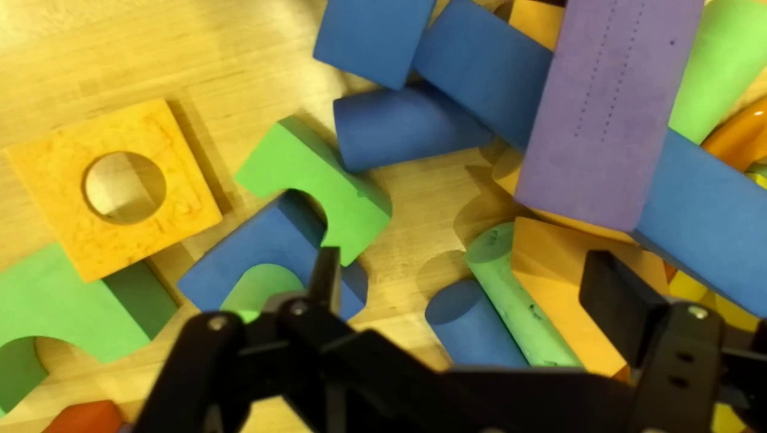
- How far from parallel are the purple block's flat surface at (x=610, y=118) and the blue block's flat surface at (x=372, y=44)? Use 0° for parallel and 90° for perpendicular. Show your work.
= Normal (right, down, forward): (-0.30, 0.04, -0.95)
Other normal: (-0.03, 0.30, -0.95)
Result: 21 degrees
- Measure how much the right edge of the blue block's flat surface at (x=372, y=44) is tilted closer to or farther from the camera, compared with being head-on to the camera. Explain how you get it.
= Normal (right, down, forward): (-0.03, 0.30, -0.95)
Result: 3 degrees closer
